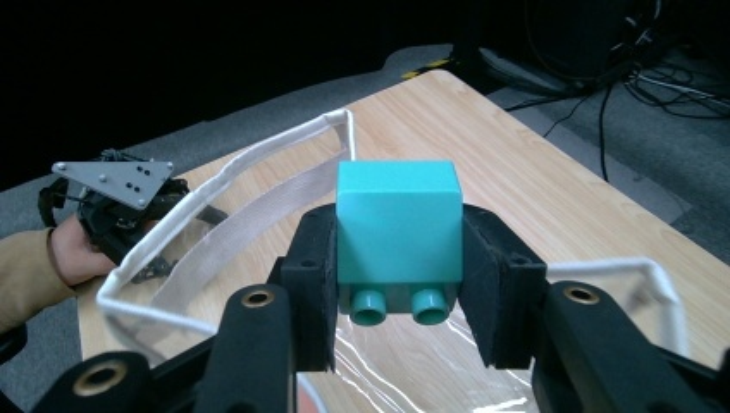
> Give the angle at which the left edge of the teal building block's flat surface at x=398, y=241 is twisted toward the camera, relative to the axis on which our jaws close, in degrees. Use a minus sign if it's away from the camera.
0
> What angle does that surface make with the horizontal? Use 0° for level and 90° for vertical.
40 deg.
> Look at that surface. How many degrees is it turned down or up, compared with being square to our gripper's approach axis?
16 deg up.
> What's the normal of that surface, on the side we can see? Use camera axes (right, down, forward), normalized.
[0.01, 0.01, -1.00]
